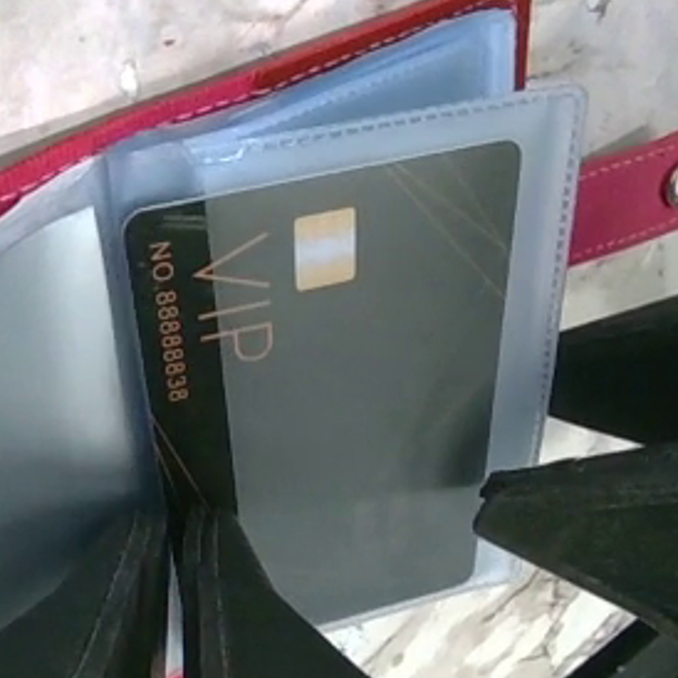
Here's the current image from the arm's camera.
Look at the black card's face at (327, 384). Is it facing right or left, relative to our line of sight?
right
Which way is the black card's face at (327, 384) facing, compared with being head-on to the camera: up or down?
down
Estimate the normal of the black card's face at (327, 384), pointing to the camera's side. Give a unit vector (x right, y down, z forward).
(0.37, 0.49, -0.79)
